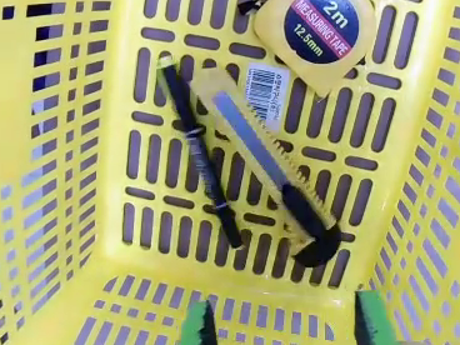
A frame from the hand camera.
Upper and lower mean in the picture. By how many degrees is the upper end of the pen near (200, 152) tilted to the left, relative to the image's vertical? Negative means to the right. 21
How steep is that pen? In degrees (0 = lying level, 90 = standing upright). 1°
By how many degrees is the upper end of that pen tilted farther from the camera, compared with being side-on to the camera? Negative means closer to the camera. -14
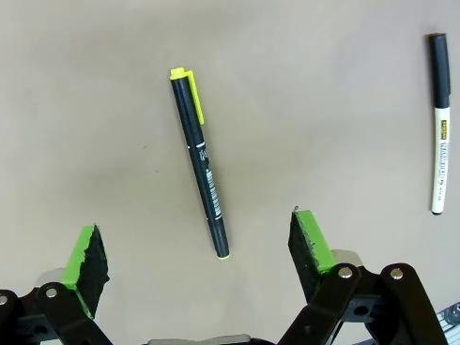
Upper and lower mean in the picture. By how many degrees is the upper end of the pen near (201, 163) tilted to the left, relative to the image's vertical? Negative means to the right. 13
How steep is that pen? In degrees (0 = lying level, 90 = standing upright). 0°
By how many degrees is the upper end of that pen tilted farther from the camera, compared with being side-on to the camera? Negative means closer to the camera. -21
